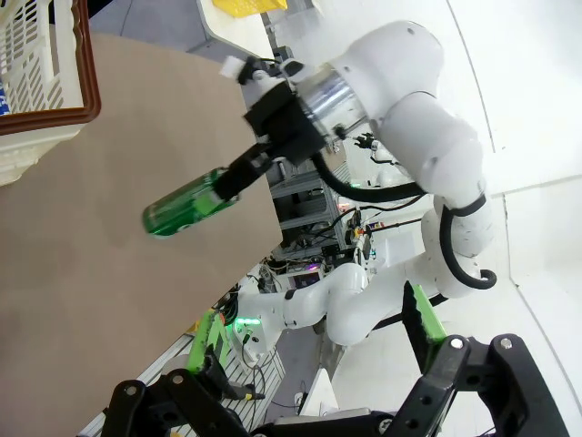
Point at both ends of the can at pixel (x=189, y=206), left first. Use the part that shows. (x=145, y=228) and (x=233, y=184)
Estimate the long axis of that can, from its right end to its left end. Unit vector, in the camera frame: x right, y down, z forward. [-0.87, 0.33, 0.35]
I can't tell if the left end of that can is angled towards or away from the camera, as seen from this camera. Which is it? away
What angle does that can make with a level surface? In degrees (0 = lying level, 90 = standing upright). 81 degrees
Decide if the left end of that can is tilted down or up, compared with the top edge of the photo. down
